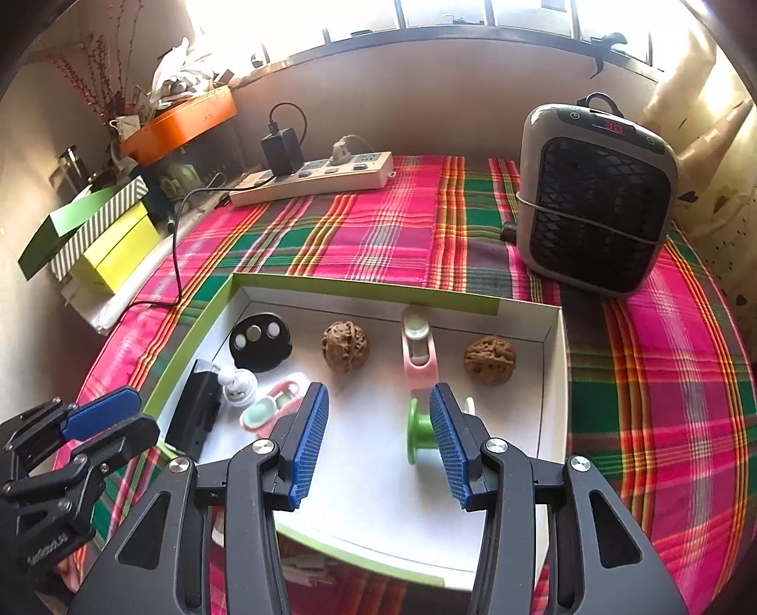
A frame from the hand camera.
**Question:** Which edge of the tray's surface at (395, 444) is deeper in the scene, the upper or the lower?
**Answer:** The upper edge.

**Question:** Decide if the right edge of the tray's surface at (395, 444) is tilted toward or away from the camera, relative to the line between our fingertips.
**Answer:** Toward.

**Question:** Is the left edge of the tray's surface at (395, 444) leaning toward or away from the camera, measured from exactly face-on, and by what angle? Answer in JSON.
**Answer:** {"direction": "away", "degrees": 7}

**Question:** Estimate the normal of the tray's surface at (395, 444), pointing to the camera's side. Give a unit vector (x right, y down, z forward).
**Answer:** (-0.17, -0.64, -0.75)

